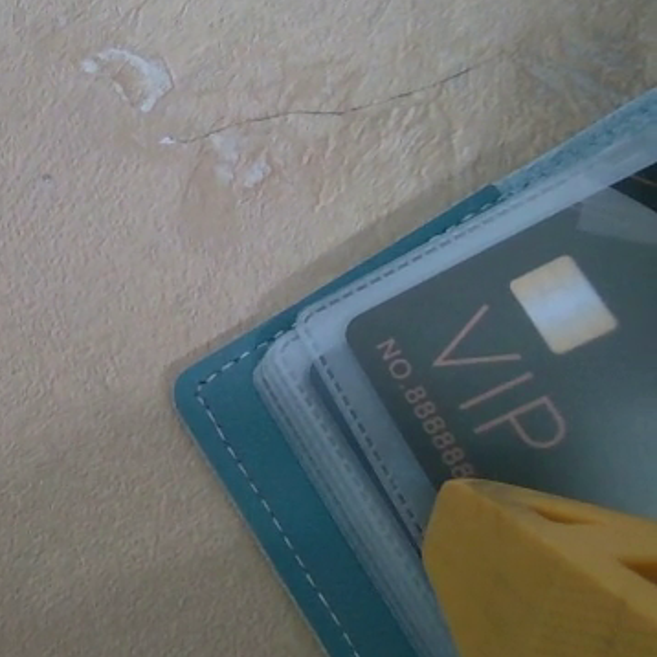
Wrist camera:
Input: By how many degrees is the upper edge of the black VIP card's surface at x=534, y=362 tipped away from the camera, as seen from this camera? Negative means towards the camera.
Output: 2
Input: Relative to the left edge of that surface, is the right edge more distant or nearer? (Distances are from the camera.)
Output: more distant
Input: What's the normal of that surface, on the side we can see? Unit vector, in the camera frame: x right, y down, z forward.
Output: (0.16, -0.07, -0.98)
